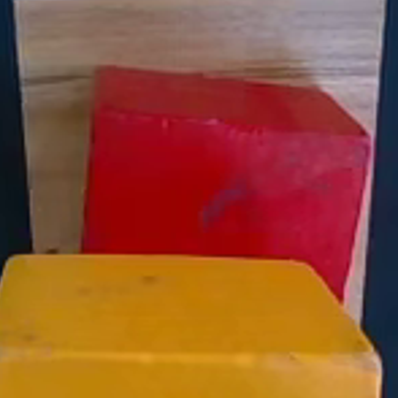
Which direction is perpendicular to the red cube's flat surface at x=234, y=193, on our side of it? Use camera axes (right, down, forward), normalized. (0.05, 0.31, -0.95)
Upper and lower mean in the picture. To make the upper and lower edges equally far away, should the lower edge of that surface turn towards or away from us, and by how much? turn it towards us by 18 degrees
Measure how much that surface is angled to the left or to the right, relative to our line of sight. right by 5 degrees
